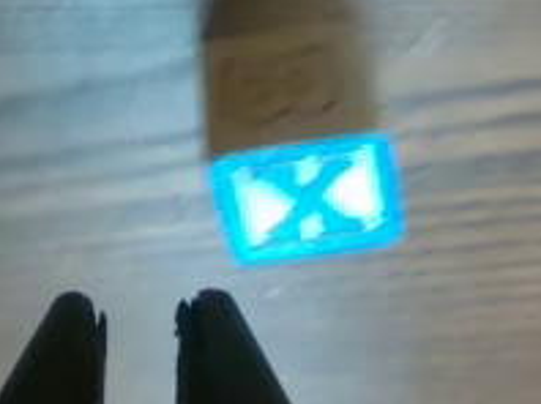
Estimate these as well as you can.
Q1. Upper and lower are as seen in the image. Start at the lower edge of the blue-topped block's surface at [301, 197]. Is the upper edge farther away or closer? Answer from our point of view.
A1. Closer.

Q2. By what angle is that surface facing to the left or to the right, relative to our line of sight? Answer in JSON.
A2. {"direction": "right", "degrees": 5}

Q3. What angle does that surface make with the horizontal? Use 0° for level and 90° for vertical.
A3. 18°.

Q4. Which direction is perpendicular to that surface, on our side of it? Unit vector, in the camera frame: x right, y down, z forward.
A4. [0.04, 0.54, -0.84]

